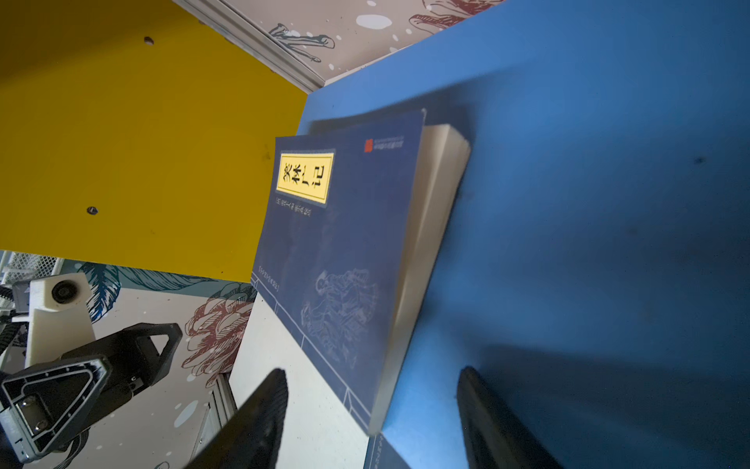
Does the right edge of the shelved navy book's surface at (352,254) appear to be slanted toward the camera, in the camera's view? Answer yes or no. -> yes
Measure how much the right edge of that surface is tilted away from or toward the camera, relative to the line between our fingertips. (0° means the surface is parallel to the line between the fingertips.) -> 50 deg toward the camera
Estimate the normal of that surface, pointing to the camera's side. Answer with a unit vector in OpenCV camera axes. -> [-0.76, -0.09, -0.65]
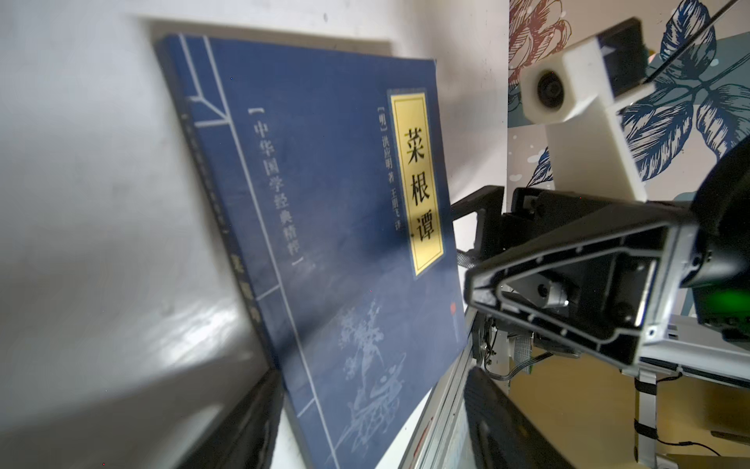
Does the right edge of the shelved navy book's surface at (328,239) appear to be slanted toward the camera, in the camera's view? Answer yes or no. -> no
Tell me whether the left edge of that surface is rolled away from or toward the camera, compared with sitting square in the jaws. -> toward the camera
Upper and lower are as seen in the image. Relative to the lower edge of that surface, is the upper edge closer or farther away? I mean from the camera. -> closer
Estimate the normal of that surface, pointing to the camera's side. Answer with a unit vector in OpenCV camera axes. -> [0.73, 0.10, -0.67]
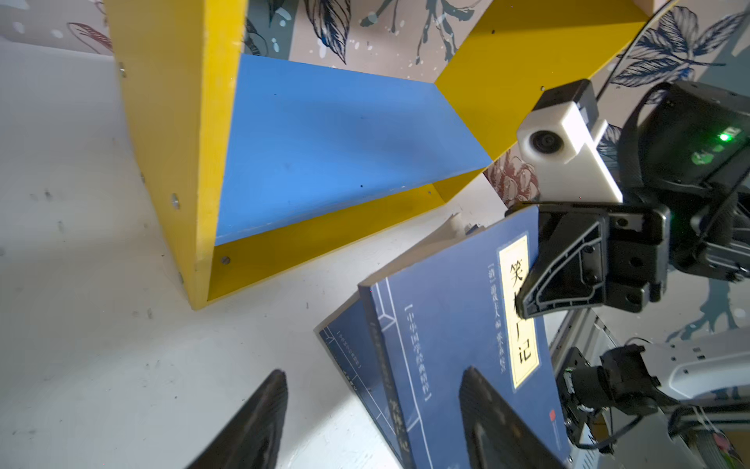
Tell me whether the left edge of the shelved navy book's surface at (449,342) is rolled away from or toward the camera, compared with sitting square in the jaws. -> toward the camera
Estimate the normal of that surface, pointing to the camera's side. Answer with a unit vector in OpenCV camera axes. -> [0.54, 0.03, -0.84]
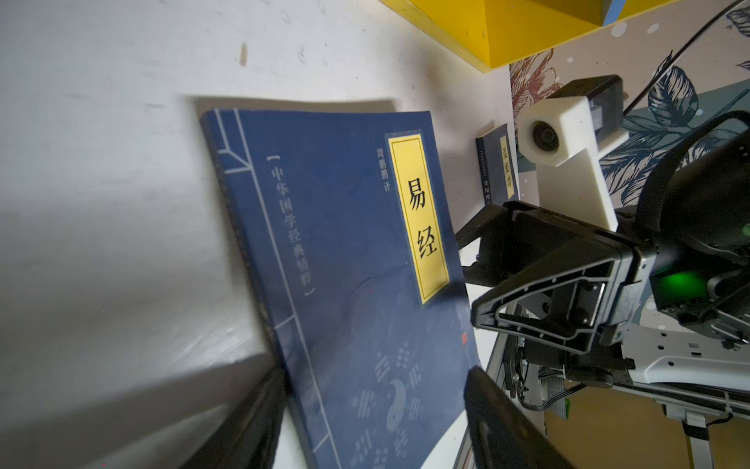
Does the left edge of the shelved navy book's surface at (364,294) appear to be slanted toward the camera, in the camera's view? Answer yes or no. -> yes
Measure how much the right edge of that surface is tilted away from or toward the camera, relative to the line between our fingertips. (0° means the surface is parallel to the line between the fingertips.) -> 45 deg away from the camera
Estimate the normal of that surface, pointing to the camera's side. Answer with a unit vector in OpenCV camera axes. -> [0.72, -0.03, -0.70]
